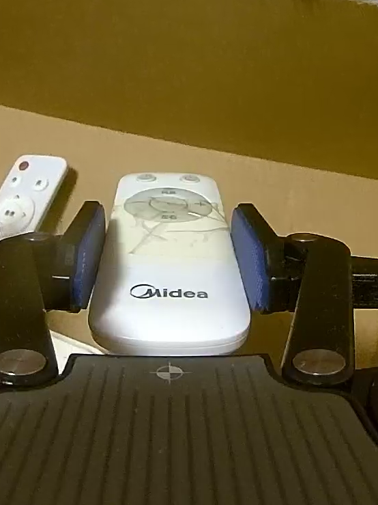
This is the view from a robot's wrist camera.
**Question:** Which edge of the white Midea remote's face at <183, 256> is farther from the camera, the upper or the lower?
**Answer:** The upper edge.

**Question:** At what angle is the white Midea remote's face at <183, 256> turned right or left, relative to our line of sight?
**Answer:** 1 degree right.

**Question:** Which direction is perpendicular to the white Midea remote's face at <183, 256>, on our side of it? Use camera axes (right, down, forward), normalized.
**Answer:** (0.01, -0.80, -0.60)

